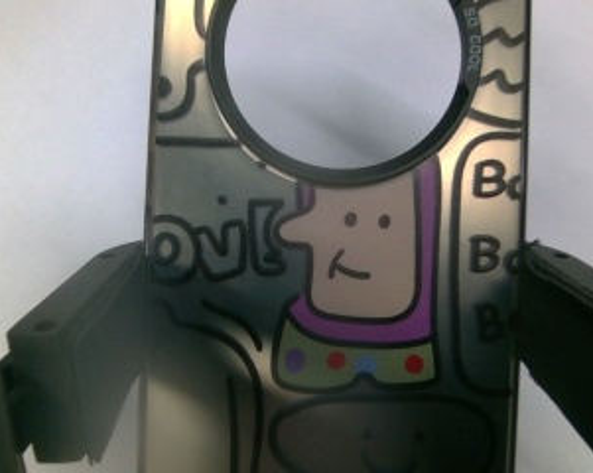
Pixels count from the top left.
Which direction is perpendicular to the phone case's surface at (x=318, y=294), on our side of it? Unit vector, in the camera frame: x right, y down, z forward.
x=0.00, y=0.00, z=-1.00
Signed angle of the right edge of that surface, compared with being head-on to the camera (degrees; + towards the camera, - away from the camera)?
-3
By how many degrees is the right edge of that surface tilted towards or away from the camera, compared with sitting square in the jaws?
Towards the camera by 1 degree.
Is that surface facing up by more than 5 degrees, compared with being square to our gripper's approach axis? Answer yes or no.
Yes.
